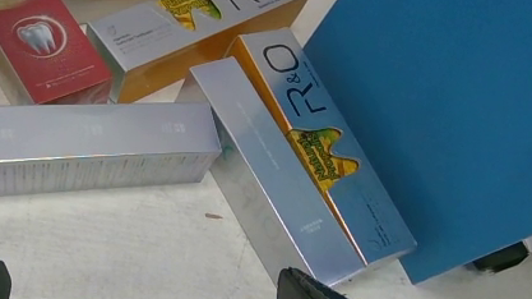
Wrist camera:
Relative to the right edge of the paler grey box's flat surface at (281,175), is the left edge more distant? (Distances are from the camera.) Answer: no
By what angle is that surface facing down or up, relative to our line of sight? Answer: up by 31 degrees
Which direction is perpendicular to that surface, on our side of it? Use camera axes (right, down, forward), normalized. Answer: [0.40, -0.51, -0.76]
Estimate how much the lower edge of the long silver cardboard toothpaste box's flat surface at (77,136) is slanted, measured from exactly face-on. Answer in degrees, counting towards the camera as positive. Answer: 31
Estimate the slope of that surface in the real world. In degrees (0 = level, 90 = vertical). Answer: 1 degree
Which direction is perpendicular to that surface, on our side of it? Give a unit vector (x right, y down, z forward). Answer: [0.42, -0.49, -0.77]
